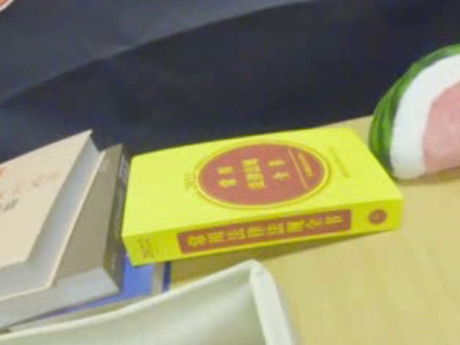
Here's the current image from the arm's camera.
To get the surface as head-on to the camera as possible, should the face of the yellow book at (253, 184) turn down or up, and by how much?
turn it 58 deg down

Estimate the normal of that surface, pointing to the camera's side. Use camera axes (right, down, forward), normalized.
(-0.13, -0.86, -0.50)

